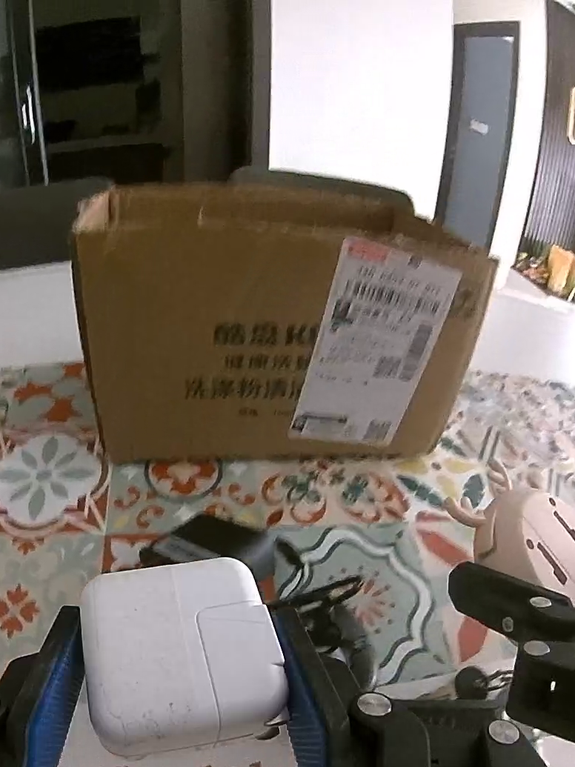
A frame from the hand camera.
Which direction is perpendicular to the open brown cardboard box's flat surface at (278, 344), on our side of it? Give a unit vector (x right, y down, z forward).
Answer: (0.21, 0.55, -0.81)
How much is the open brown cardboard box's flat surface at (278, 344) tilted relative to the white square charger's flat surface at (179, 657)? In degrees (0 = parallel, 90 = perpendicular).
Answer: 89 deg.
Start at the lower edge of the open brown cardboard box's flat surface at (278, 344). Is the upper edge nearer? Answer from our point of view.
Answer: Yes.
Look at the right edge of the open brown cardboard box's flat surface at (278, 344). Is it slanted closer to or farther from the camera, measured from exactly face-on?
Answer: Farther from the camera.
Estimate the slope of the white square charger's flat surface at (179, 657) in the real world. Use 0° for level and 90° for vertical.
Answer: 1 deg.
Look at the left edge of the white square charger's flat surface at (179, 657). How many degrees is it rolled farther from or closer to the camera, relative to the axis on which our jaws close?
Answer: 1 deg farther from the camera.
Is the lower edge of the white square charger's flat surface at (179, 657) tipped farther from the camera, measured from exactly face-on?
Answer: No.
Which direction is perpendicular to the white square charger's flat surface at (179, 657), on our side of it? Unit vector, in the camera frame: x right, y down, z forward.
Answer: (0.15, -0.82, -0.55)
